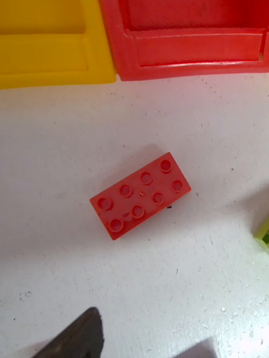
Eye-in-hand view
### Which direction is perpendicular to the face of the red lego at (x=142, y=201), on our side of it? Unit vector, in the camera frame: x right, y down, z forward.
[-0.14, -0.11, -0.98]

